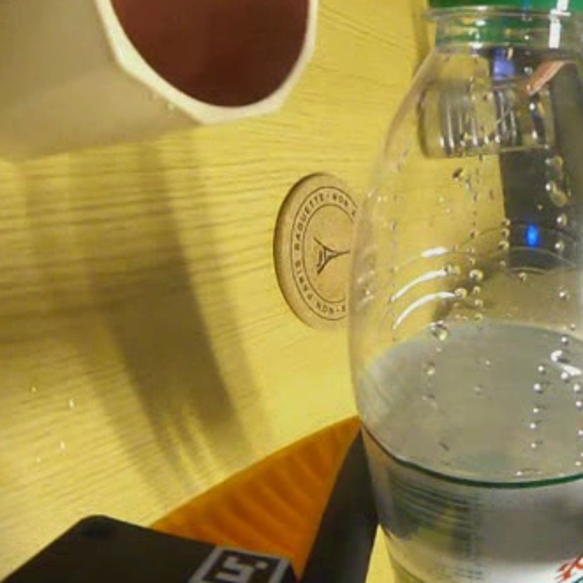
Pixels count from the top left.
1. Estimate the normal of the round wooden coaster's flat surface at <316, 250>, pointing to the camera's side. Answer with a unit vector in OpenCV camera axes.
x=0.78, y=-0.06, z=-0.62
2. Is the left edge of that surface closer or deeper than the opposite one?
closer
